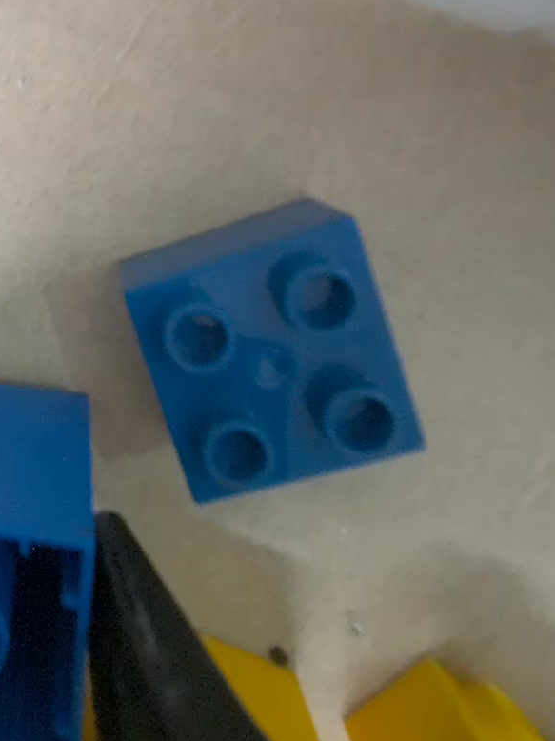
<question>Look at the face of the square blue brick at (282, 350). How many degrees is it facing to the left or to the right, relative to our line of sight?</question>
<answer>right by 14°</answer>
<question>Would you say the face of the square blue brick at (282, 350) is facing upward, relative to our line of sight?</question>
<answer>nope</answer>
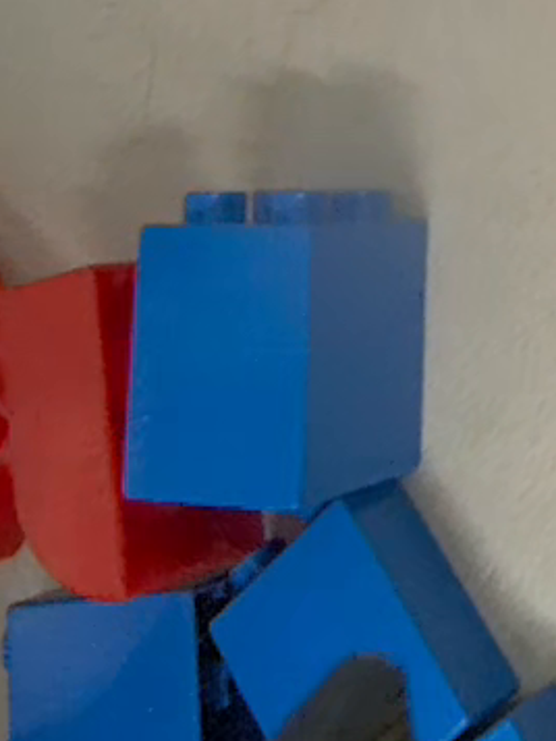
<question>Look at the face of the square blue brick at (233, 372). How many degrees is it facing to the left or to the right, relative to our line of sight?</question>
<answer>left by 38°</answer>
